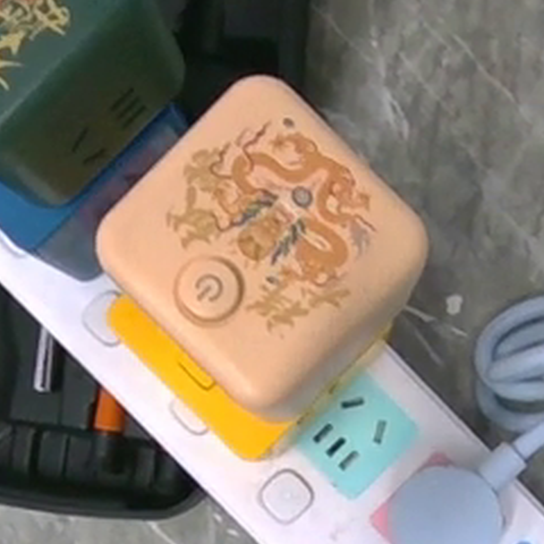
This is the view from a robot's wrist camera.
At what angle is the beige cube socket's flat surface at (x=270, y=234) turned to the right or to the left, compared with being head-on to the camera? 3 deg left
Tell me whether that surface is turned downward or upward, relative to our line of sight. Up
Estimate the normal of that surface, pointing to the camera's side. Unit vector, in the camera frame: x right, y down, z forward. (-0.04, -0.20, -0.98)
